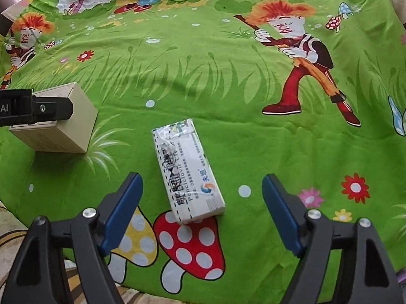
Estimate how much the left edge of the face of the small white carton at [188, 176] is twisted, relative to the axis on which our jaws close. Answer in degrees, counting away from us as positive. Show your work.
Normal (right, down, forward): x=-0.07, y=-0.42, z=-0.91
Line between the fingertips: x=1.00, y=0.00, z=0.00
Result: 4
